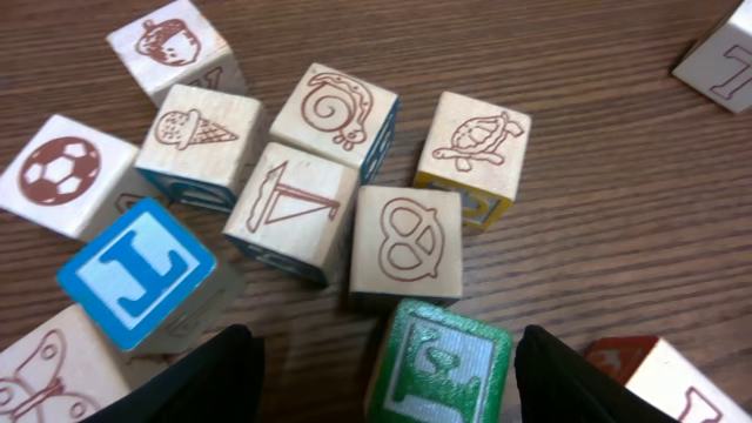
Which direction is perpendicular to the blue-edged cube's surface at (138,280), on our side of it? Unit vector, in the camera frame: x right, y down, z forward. x=0.07, y=-0.34, z=-0.94
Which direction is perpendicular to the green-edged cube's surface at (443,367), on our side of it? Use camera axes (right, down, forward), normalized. x=0.02, y=-0.35, z=-0.94
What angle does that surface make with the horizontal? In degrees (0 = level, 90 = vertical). 1 deg
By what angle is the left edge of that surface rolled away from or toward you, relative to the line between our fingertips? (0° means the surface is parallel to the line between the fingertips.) Toward by 1 deg
